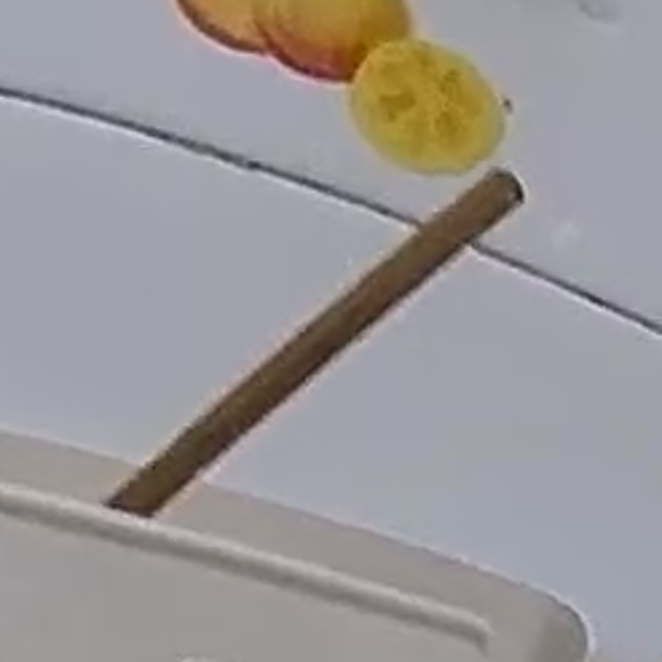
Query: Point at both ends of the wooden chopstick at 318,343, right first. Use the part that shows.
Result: 516,178 and 123,517
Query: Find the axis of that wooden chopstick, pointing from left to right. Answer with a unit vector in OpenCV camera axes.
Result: [0.73, -0.67, -0.08]
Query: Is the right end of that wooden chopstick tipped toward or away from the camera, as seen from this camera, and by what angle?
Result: 6° toward the camera.
